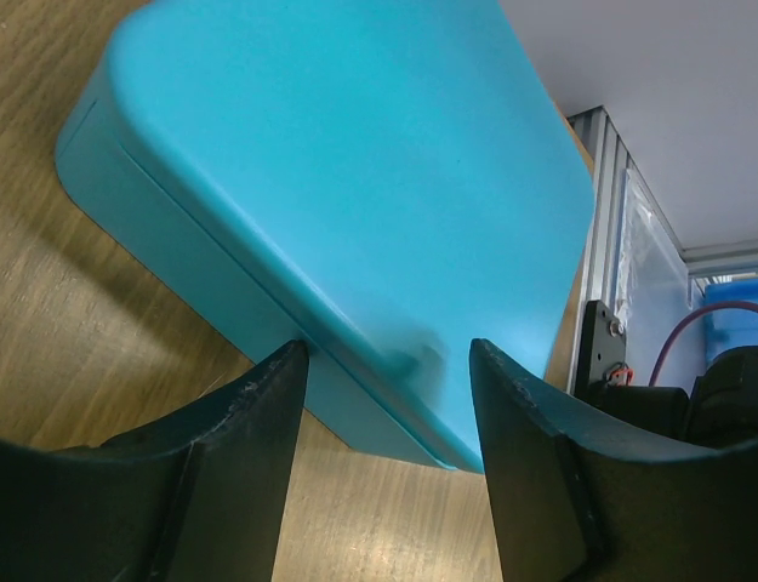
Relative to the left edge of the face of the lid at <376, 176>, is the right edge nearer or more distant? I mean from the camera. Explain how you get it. Normal (right, down, forward): [0.64, -0.14, -0.76]
Result: more distant
